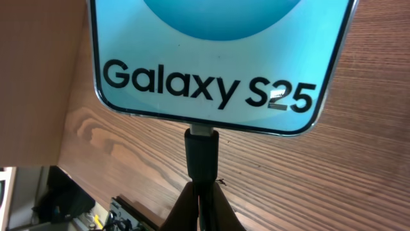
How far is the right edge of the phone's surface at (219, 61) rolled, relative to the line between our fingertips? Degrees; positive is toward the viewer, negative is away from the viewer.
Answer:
7
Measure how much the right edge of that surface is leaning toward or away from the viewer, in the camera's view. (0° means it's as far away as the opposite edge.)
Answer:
3 degrees toward the viewer
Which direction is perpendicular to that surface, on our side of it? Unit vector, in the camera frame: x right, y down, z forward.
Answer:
x=-0.11, y=0.30, z=-0.95
